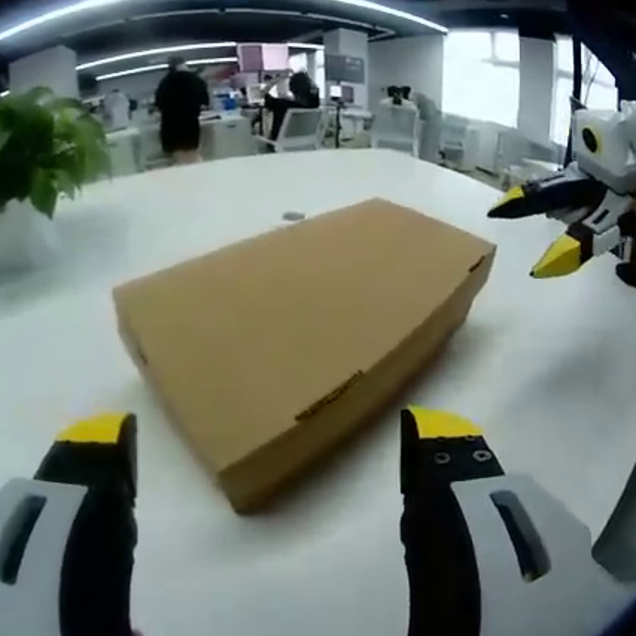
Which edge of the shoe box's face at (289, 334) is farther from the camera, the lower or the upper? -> Upper
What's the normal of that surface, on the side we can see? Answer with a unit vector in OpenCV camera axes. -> (0.07, -0.76, -0.65)
